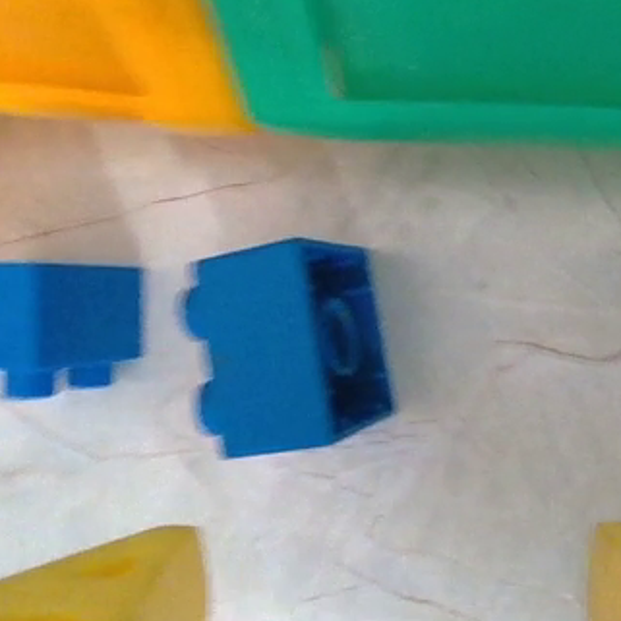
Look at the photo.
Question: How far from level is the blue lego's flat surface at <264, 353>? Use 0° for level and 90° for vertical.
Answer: 4°

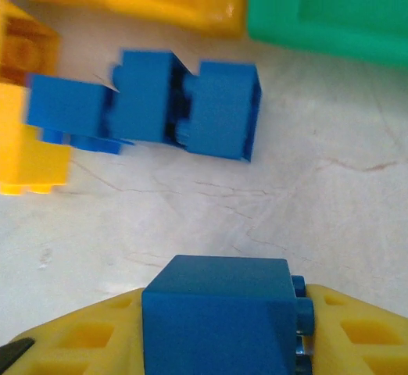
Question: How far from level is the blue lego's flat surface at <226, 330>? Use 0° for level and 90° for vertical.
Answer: 6°

